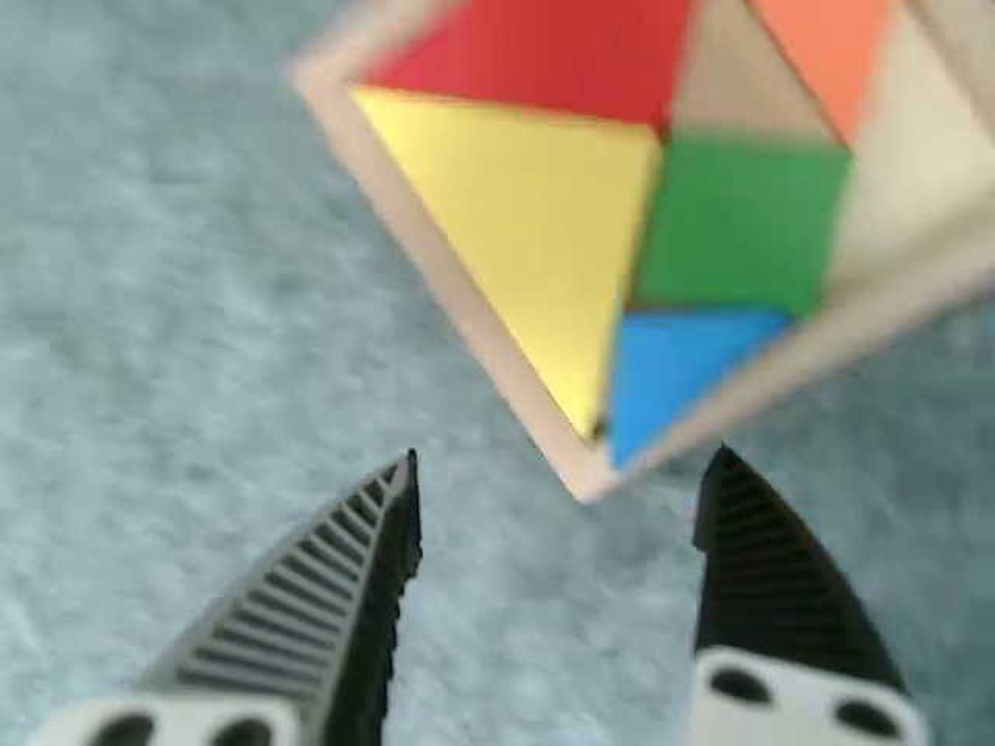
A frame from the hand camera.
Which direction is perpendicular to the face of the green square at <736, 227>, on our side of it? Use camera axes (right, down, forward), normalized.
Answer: (-0.17, 0.18, -0.97)
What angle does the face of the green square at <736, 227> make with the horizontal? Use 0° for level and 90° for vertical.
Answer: 2 degrees
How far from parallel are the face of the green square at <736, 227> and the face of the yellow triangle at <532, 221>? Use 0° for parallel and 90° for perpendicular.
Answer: 2 degrees
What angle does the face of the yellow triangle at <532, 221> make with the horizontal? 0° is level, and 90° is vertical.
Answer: 1 degree
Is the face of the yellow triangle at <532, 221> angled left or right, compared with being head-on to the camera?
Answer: left
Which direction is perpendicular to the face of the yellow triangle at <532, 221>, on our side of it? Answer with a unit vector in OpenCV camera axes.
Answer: (-0.21, 0.18, -0.96)
